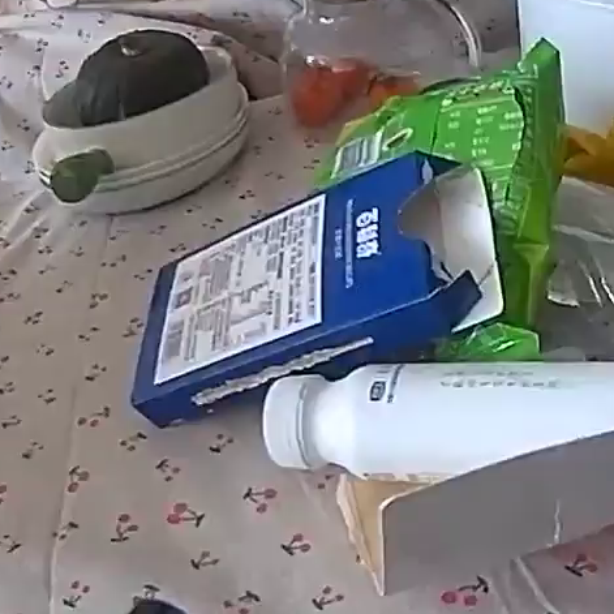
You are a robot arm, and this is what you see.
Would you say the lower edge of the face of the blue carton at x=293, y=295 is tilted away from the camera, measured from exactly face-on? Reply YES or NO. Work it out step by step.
Normal (right, down, forward): (-0.52, -0.54, -0.66)
Result: NO
